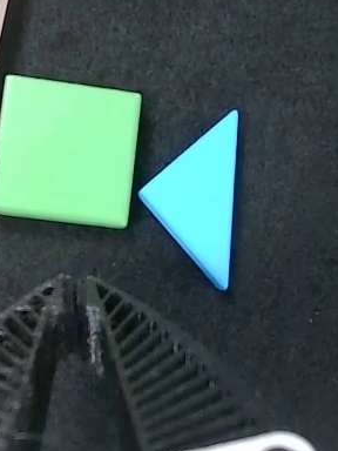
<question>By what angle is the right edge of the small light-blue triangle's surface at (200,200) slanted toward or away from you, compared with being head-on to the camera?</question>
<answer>12° away from me</answer>
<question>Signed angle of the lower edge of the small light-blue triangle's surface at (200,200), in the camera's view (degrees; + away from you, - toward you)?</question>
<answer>-6</answer>
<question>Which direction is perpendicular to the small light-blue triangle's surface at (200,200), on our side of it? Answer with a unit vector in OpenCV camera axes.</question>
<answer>[0.14, -0.05, -0.99]</answer>
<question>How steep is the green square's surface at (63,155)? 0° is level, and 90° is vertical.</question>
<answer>1°</answer>
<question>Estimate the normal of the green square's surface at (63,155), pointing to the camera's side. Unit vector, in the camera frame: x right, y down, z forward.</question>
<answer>[0.16, -0.05, -0.99]</answer>
